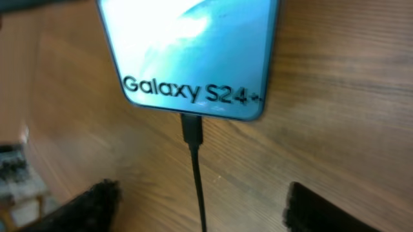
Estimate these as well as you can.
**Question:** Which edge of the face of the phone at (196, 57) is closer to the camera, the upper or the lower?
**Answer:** the upper edge

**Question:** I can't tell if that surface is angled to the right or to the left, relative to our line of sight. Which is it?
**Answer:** to the left

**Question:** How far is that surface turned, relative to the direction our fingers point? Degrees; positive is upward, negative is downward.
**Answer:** -9

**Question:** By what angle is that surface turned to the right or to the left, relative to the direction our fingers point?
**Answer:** 15° to the left

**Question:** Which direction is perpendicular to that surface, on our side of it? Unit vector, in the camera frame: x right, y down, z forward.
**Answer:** x=-0.26, y=0.53, z=-0.80

